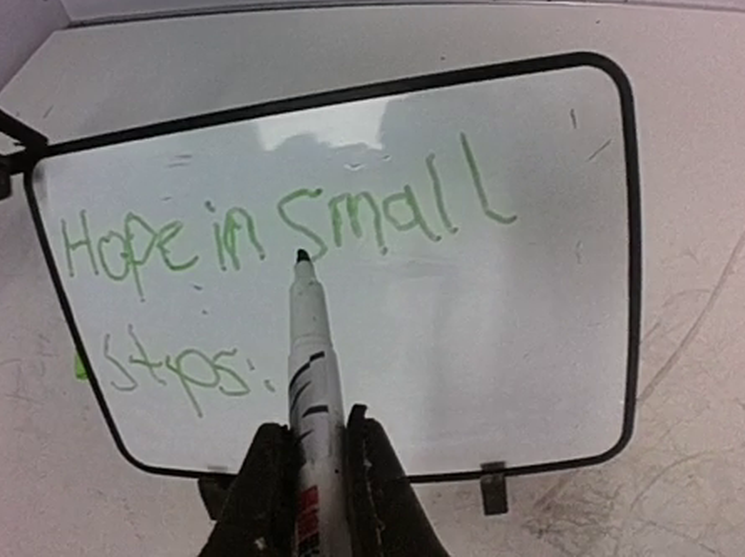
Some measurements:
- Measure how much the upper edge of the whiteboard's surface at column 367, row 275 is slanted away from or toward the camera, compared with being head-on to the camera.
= 23° toward.
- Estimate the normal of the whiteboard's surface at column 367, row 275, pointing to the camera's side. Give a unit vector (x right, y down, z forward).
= [-0.11, 0.39, -0.91]
